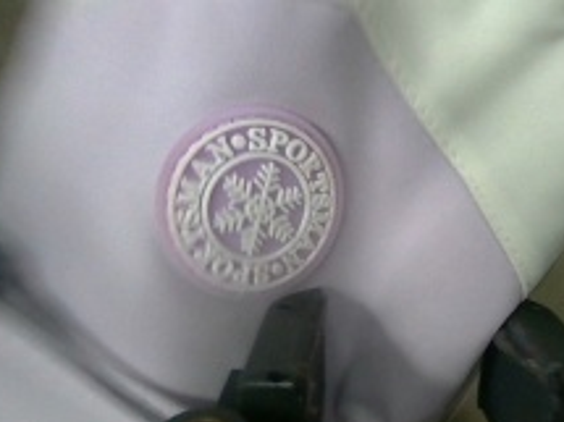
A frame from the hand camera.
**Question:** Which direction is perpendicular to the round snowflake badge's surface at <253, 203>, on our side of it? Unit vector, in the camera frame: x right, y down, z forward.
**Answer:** (-0.12, 0.10, -0.99)

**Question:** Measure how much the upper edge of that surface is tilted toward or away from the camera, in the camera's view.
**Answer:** toward the camera by 5°

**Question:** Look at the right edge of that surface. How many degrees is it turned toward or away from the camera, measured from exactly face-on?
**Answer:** toward the camera by 10°

